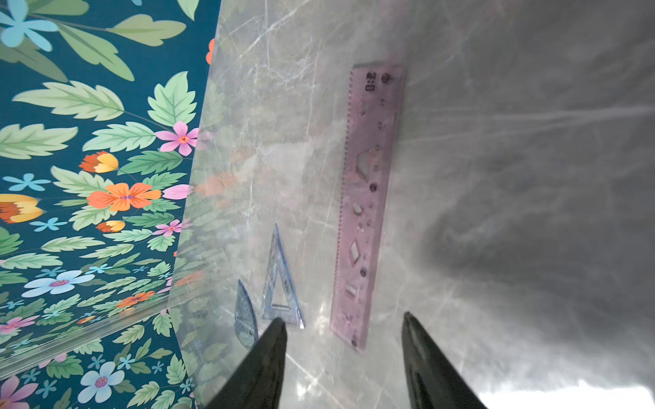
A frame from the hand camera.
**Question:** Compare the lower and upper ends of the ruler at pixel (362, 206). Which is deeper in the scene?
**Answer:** The lower end.

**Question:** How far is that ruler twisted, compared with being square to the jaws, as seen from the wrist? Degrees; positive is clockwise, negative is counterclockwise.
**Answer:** 4

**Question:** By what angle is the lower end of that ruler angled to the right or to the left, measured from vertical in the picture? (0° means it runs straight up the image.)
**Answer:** To the left by 6 deg.

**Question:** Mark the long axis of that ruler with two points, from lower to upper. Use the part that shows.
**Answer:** (347, 349) and (377, 64)

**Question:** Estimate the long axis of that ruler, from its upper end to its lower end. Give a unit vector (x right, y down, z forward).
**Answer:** [-0.06, 0.95, 0.32]

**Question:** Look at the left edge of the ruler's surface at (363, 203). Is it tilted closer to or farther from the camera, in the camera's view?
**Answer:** Farther from the camera.

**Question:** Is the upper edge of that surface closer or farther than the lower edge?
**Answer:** Closer.

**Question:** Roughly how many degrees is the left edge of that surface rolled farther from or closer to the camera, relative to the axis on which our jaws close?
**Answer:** Farther from the camera by 42 deg.

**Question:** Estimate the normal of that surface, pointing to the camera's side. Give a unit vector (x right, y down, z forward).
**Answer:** [-0.71, 0.18, -0.68]

